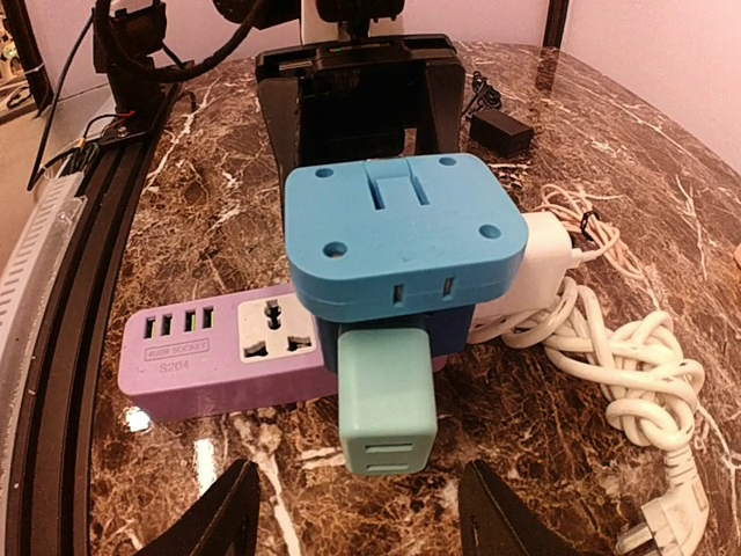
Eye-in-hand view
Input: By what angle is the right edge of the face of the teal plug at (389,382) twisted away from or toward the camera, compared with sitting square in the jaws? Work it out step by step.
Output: Normal (right, down, forward): [0.01, -0.57, -0.82]
Line between the fingertips: [1.00, -0.01, 0.02]
Result: 0°
